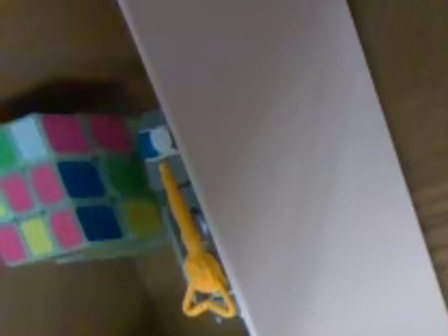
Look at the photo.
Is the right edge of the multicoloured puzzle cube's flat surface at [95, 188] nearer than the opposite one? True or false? false
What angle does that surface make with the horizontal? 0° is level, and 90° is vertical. 87 deg
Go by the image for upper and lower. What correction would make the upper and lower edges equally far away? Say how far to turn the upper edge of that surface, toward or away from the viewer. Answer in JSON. {"turn": "toward", "degrees": 14}
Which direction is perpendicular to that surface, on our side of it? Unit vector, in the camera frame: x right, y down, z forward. x=0.58, y=-0.23, z=-0.78
